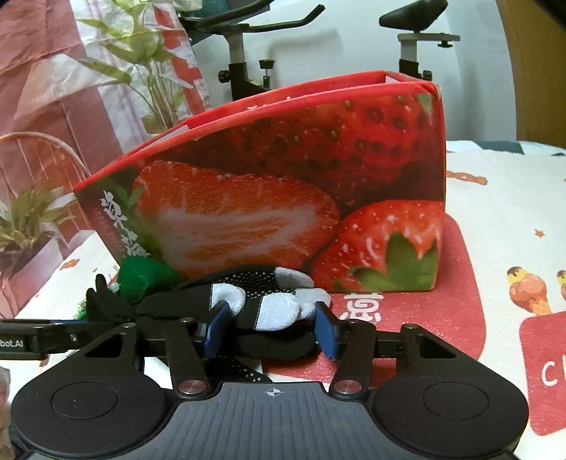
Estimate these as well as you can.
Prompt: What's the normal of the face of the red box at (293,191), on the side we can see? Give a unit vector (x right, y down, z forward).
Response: [-0.27, 0.59, -0.76]

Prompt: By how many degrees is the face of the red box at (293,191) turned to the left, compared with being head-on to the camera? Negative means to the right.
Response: 16

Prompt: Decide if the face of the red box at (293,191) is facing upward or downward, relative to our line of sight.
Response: downward

